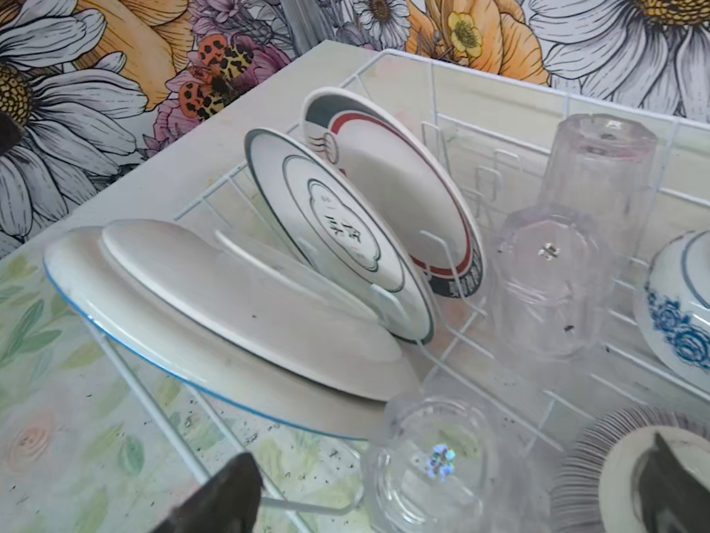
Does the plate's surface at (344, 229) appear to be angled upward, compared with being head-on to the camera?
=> no
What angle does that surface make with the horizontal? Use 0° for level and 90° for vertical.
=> 87°
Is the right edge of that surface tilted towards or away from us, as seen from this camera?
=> towards
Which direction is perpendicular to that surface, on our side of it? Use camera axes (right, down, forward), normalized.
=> x=-0.70, y=0.65, z=-0.29
